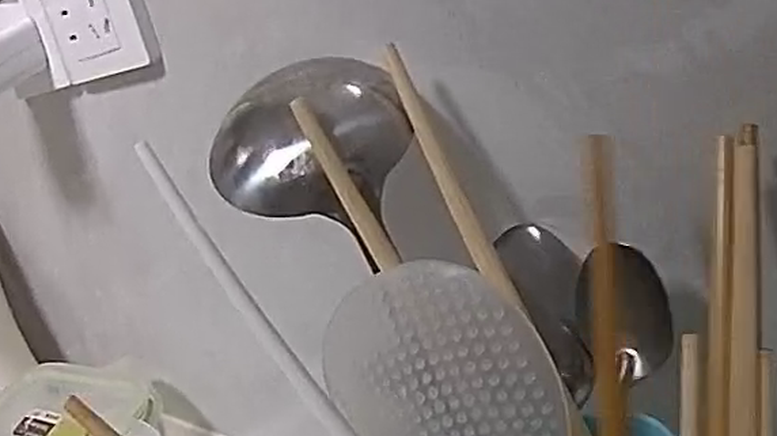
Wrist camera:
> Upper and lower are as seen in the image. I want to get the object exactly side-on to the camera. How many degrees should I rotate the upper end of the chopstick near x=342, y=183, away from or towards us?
turn it 4 degrees towards us
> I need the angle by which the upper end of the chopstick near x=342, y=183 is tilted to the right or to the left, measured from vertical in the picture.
29 degrees to the left
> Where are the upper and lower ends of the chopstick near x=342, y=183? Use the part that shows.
x=296, y=97 and x=392, y=268
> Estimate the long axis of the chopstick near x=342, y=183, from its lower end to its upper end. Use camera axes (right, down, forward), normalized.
x=-0.51, y=-0.86, z=0.00
